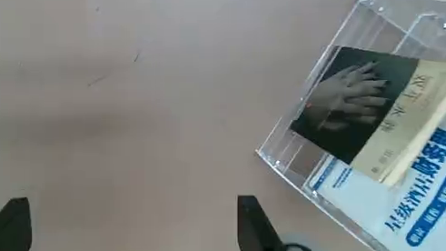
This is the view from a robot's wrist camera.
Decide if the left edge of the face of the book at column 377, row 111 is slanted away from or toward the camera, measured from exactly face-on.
Away.
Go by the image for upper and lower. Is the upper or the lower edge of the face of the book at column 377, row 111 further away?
Upper.
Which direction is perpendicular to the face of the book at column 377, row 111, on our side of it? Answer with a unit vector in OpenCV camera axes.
(-0.78, -0.44, -0.46)
